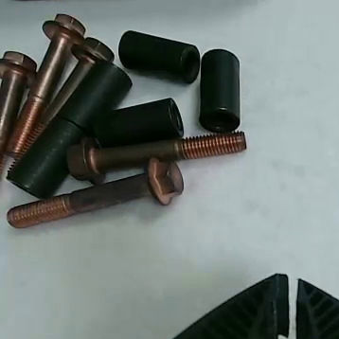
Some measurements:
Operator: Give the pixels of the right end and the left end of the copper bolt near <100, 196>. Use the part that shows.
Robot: <181, 176> and <7, 220>
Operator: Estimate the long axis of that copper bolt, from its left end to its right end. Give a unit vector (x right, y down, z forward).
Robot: (0.90, -0.26, -0.35)
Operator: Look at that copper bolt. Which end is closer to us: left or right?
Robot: right
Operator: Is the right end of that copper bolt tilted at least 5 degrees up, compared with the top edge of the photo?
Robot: yes
